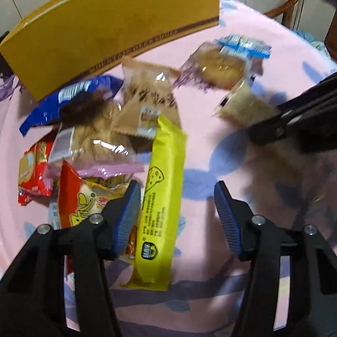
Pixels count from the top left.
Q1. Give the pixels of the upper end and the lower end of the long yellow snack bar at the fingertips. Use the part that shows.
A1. column 173, row 117 and column 150, row 290

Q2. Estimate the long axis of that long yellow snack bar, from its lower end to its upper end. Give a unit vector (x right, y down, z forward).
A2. x=0.12, y=-0.93, z=0.36

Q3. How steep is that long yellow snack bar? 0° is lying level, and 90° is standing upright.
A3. 1 degree

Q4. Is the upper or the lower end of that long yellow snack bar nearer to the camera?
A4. lower

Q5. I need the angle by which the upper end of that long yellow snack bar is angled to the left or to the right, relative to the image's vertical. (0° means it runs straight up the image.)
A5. 7 degrees right

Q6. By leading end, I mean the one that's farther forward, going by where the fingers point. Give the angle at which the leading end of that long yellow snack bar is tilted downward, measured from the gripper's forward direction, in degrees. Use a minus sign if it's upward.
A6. -44

